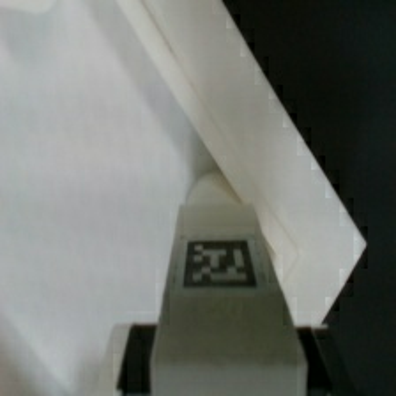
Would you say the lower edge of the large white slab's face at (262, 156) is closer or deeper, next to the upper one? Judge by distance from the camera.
Deeper.
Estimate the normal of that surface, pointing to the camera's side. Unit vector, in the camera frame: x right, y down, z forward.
[-0.04, 0.26, -0.96]
